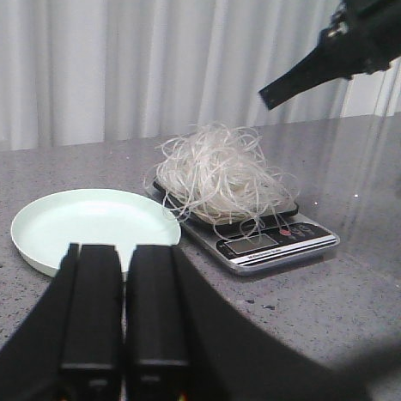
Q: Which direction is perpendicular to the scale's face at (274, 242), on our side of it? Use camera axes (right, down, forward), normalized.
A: x=0.17, y=-0.87, z=-0.47
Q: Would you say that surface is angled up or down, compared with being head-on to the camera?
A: up
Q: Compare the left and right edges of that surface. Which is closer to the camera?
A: left
